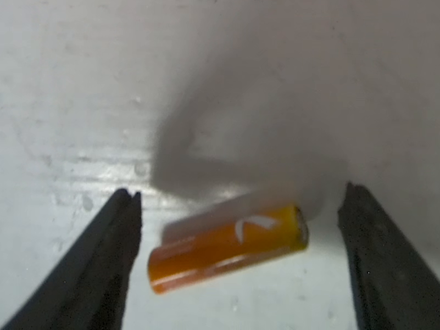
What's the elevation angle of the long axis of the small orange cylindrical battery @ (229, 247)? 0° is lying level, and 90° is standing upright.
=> 2 deg
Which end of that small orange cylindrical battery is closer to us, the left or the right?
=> Right
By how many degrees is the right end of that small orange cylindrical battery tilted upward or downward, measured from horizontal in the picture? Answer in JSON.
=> {"direction": "up", "degrees": 18}
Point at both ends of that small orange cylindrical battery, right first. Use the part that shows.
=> (305, 222) and (148, 274)
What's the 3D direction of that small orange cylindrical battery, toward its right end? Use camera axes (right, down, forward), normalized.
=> x=0.90, y=-0.28, z=-0.34
